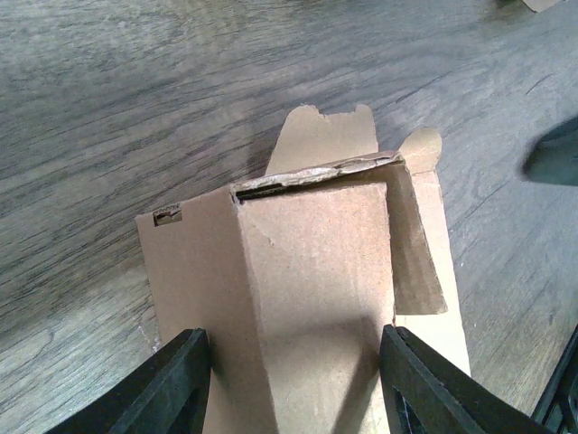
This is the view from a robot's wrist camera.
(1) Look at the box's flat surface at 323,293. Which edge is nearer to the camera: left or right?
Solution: left
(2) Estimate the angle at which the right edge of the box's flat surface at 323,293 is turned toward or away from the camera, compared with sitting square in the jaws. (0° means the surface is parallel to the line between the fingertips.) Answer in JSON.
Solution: {"direction": "away", "degrees": 36}
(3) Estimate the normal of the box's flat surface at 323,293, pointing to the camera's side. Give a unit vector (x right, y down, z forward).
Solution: [0.57, -0.03, -0.82]
